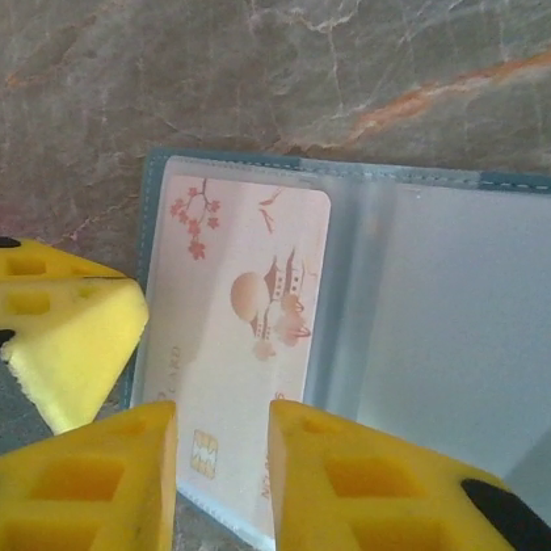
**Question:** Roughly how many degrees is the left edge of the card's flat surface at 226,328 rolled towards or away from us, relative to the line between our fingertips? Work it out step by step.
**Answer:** Normal (right, down, forward): [-0.60, -0.04, -0.80]
Line between the fingertips: [0.99, -0.01, 0.10]
Result: Away from us by 43°.

